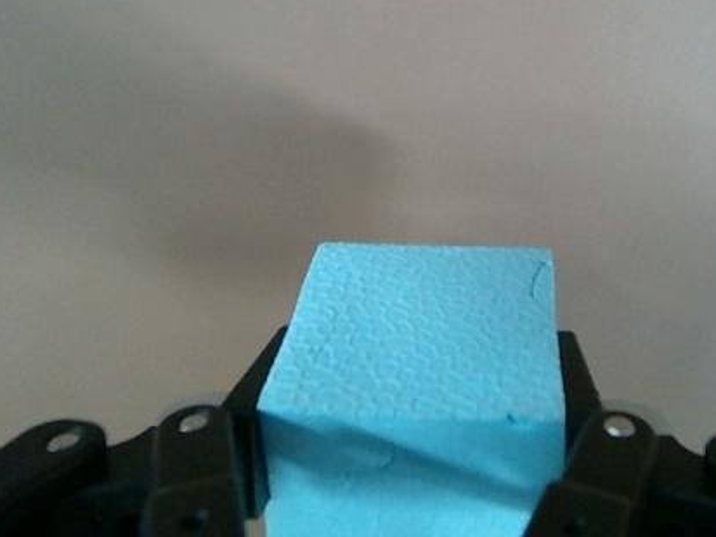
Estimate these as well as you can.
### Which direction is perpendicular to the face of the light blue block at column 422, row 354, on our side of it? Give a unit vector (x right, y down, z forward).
x=-0.07, y=-0.77, z=-0.64

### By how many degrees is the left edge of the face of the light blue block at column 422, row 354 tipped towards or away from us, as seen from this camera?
2 degrees away from us.

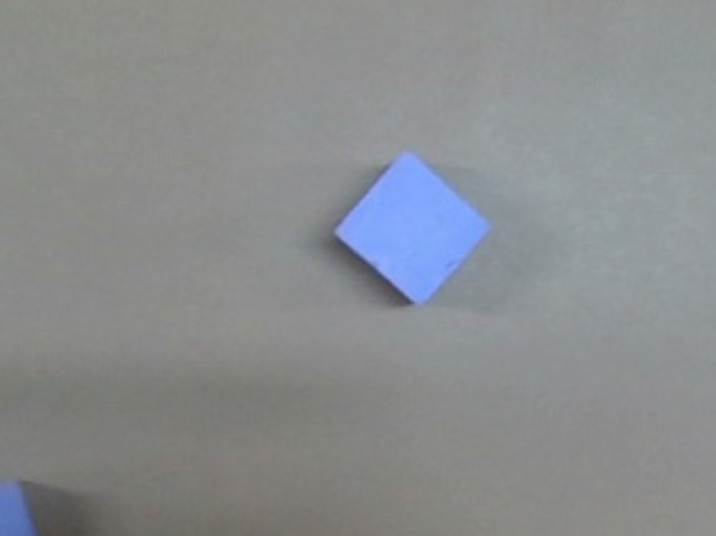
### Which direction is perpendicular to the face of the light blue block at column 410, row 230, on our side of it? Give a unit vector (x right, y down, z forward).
x=-0.01, y=-0.04, z=-1.00

